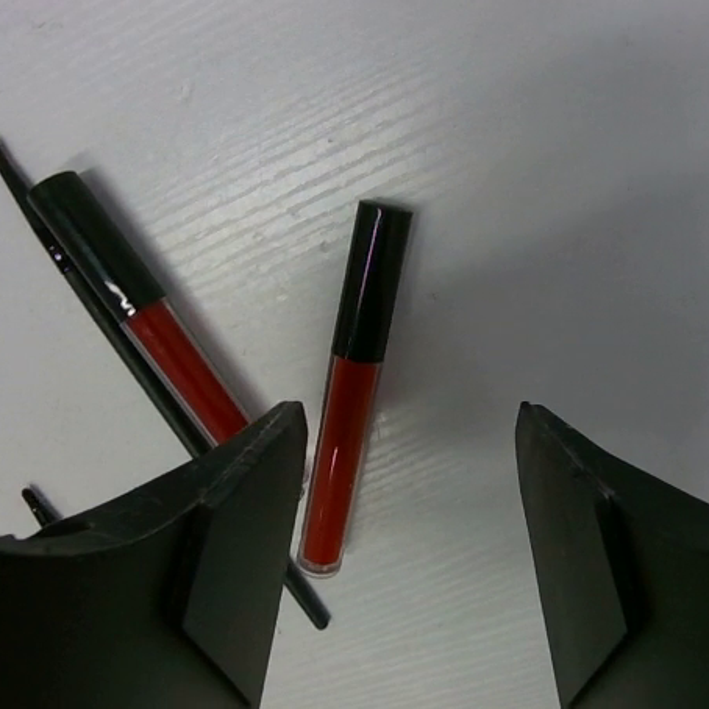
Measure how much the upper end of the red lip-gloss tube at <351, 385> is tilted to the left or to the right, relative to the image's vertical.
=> Right by 11°.
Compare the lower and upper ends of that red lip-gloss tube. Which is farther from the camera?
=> Lower.
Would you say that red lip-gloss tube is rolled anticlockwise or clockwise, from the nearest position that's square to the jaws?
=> Clockwise.
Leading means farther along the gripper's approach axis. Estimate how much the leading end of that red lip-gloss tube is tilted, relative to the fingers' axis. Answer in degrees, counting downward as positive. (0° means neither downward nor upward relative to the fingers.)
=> -59
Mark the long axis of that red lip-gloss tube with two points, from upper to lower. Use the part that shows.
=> <386, 204> and <314, 575>
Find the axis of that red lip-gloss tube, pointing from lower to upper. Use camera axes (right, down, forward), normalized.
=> [0.18, -0.92, -0.35]
